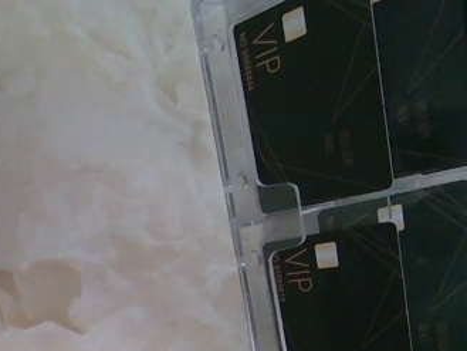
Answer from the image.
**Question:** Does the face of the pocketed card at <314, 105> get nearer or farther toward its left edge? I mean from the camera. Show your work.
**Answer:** Normal (right, down, forward): x=-0.38, y=0.01, z=-0.93
Result: farther

